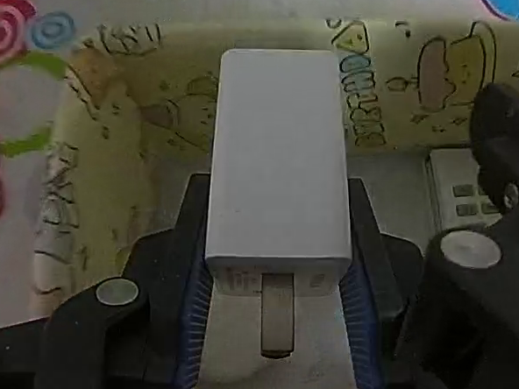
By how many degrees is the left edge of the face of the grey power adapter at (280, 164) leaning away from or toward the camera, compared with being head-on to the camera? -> 2° toward
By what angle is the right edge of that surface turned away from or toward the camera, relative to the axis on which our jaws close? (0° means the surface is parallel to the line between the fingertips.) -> 0°
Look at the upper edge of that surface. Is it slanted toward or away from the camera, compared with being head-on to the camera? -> away
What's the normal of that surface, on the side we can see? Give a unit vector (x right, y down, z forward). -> (0.01, -0.40, -0.92)
